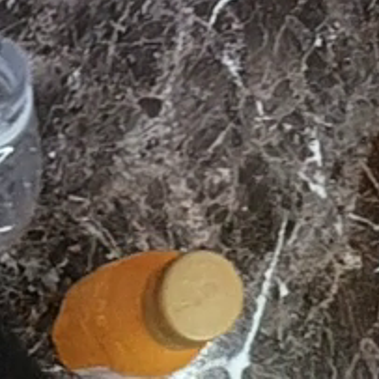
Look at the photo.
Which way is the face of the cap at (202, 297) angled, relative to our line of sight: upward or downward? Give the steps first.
Normal (right, down, forward): [0.40, -0.33, -0.86]
Result: up
